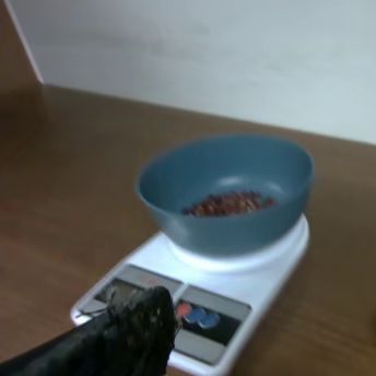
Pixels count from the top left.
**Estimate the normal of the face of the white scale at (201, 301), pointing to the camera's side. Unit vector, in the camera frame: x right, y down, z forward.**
[-0.22, -0.80, -0.56]

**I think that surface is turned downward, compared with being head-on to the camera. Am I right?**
no

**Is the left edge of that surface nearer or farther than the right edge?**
farther

